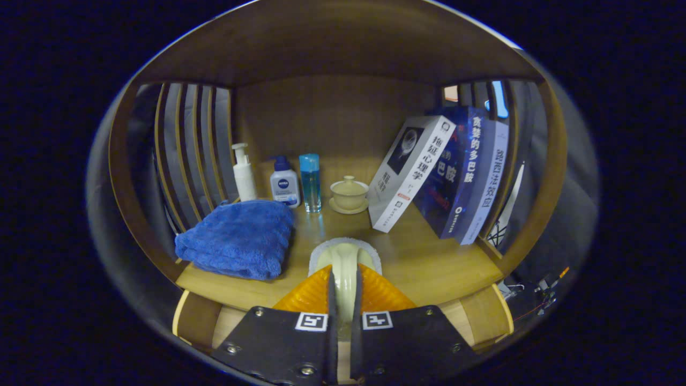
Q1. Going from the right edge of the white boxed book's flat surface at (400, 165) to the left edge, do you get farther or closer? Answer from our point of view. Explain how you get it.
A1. Normal (right, down, forward): (-0.92, -0.37, -0.15)
Result: farther

